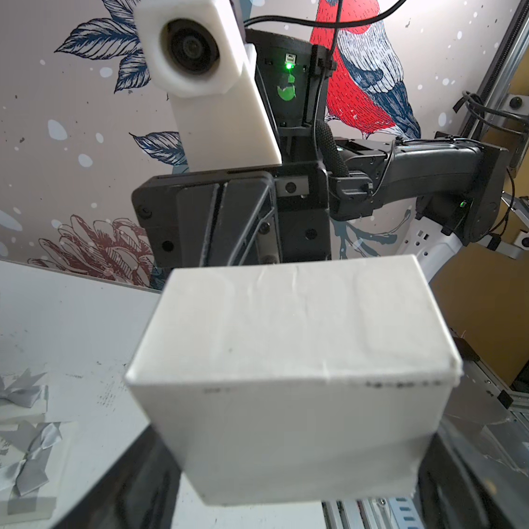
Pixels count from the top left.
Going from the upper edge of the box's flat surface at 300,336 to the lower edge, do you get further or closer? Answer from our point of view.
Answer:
closer
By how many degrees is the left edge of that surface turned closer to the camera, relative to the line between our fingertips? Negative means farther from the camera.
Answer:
-3
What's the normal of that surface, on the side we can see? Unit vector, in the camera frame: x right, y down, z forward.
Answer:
x=-0.12, y=-0.68, z=-0.72
